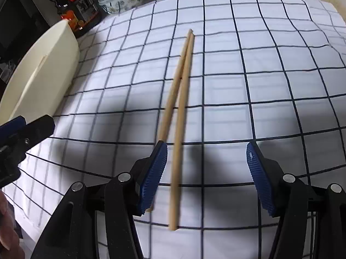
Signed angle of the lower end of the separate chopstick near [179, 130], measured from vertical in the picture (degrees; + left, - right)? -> 6
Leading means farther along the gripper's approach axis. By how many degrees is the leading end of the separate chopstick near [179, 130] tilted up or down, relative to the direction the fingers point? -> Up by 46 degrees
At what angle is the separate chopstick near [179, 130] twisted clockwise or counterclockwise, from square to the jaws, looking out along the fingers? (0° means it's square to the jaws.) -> Clockwise by 2 degrees
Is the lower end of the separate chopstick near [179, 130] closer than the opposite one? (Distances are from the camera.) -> Yes
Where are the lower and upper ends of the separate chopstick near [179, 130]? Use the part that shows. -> [173, 230] and [192, 30]
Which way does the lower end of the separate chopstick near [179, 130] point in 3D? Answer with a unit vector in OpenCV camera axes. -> [-0.11, 0.93, -0.35]
